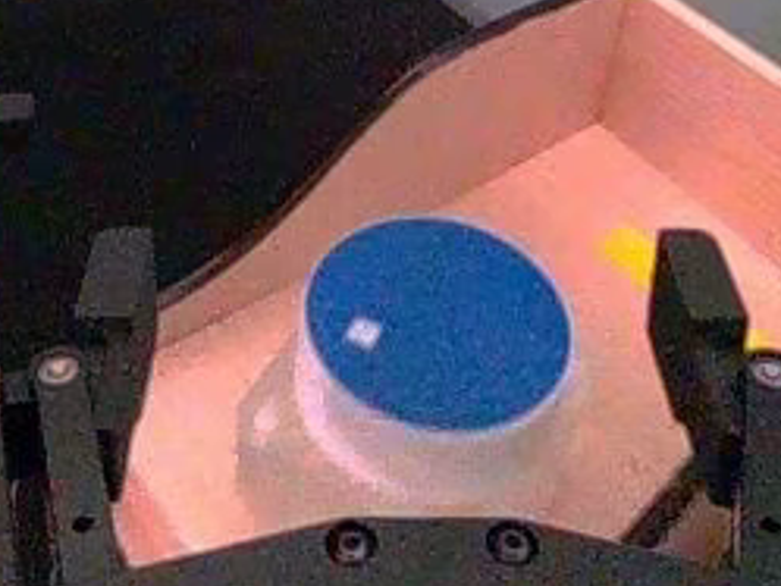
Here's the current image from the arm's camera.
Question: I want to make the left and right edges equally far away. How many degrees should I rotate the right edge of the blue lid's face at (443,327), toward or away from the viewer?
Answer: turn it 6 deg toward the viewer

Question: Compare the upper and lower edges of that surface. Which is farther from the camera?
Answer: the upper edge

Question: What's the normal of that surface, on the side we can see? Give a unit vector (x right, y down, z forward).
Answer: [0.05, -0.63, -0.77]

